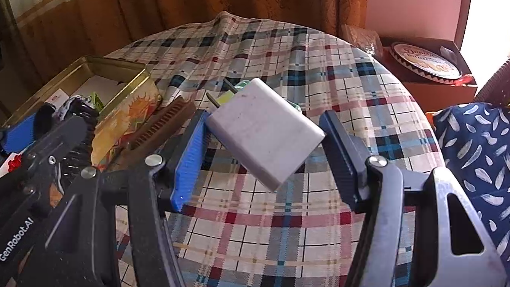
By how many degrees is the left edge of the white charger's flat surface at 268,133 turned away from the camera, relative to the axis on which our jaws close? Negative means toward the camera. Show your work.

Normal (right, down, forward): x=-0.06, y=-0.26, z=-0.96
Line between the fingertips: x=1.00, y=0.01, z=-0.03
Result: 2

